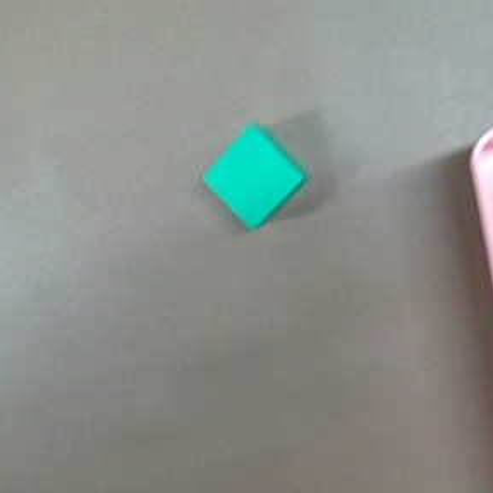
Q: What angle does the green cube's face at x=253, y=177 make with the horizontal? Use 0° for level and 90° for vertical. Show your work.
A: Normal (right, down, forward): [-0.25, 0.16, -0.95]
Up: [-0.22, 0.13, -0.97]
Result: 3 degrees
